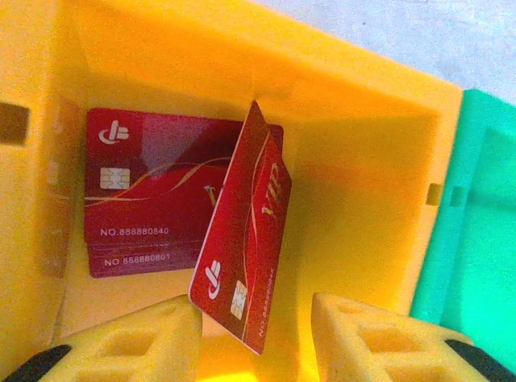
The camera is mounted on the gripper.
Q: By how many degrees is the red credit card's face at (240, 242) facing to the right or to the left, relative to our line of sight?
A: Right by 63°
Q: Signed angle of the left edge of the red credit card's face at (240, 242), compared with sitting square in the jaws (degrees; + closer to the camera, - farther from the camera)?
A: 65
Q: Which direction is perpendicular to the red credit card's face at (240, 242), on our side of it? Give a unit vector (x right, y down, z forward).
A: x=0.91, y=0.01, z=-0.41
